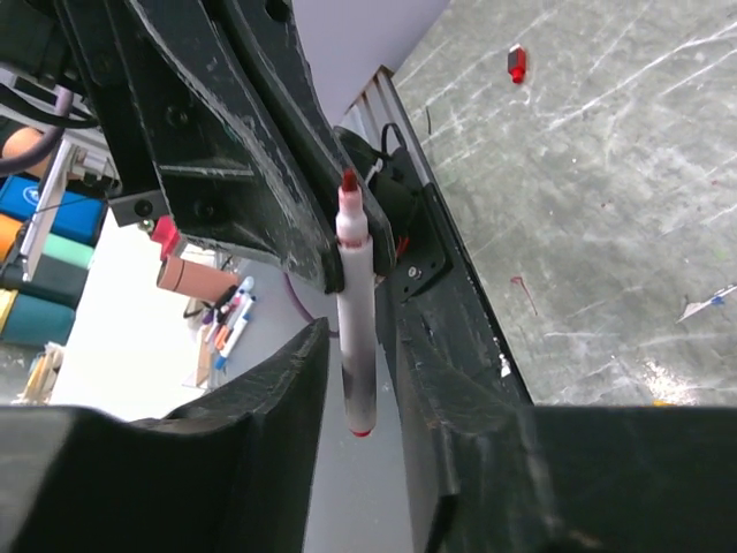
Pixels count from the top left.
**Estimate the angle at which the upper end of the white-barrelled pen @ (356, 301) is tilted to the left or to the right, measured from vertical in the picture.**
2° to the left

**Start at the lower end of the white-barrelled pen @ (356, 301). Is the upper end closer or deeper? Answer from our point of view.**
closer

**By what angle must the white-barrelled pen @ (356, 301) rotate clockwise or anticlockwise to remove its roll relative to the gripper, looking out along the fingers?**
0°

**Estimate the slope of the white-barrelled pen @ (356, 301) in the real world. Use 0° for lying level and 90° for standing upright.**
36°

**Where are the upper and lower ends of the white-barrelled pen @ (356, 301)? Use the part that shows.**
(351, 169) and (362, 436)

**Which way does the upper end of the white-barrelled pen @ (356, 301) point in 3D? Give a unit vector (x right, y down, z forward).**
(-0.02, -0.81, -0.59)

